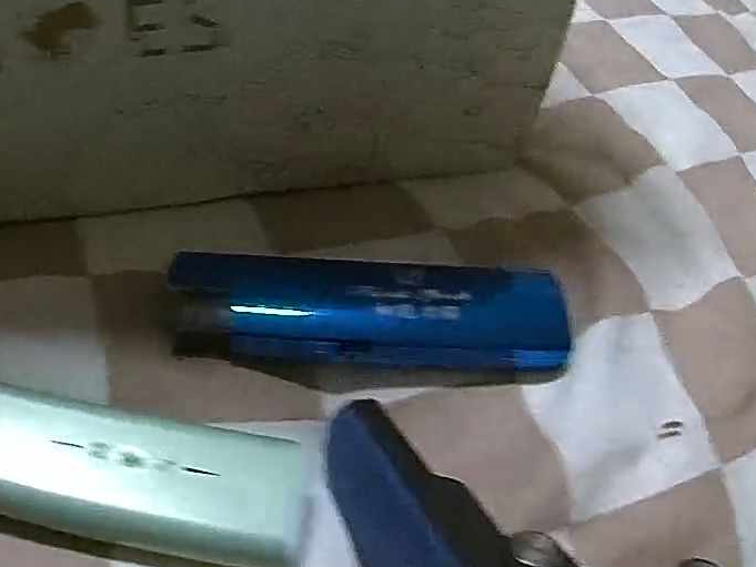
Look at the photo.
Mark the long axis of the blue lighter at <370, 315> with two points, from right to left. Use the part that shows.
<572, 327> and <165, 297>
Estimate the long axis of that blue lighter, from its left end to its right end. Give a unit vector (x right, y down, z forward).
x=0.98, y=0.08, z=0.18
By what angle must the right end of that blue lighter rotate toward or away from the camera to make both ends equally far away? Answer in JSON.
{"turn": "toward", "degrees": 11}
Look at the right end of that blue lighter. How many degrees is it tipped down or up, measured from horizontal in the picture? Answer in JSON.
{"direction": "down", "degrees": 4}
